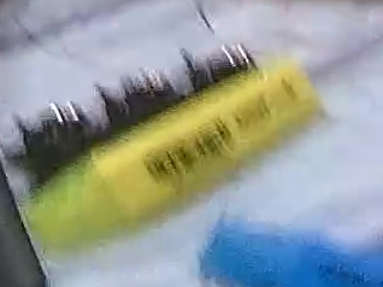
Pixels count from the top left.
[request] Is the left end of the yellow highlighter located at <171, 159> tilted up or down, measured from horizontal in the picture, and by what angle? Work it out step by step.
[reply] Ends: left <26, 225>; right <309, 78>
Result: down by 27°
